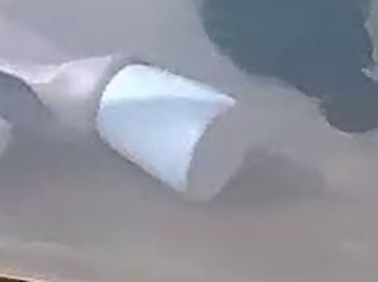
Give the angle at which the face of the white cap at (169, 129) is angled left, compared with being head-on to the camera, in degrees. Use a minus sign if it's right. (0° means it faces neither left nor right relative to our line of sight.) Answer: 5
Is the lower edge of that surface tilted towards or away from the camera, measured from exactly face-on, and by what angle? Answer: Away by 35 degrees
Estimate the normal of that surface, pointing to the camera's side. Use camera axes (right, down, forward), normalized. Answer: x=-0.06, y=0.57, z=-0.82
